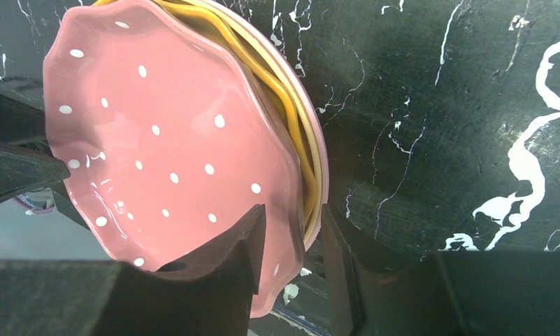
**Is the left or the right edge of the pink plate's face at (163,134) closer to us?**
right

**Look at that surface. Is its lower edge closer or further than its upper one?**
further

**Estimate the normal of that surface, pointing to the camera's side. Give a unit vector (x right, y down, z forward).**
[-0.48, 0.39, -0.78]

